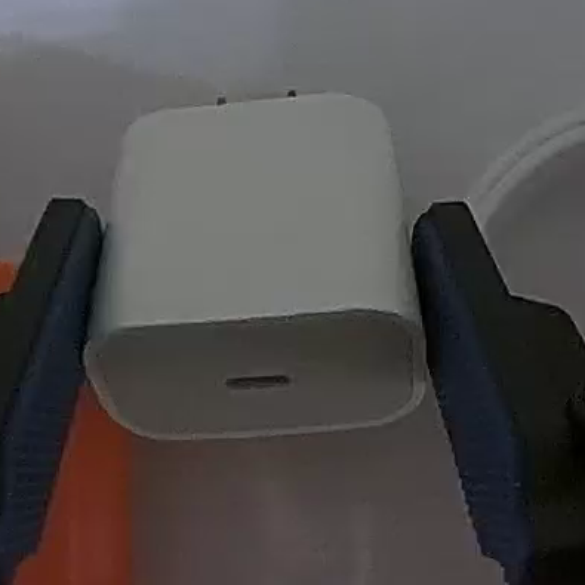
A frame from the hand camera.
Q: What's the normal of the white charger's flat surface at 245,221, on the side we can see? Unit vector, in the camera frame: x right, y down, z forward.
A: [-0.07, -0.48, -0.88]
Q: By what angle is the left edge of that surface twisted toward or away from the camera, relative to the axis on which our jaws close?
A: 6 deg away
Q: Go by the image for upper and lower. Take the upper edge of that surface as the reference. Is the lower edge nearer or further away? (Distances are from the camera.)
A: nearer
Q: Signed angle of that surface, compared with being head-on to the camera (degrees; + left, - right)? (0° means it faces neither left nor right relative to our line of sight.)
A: 7
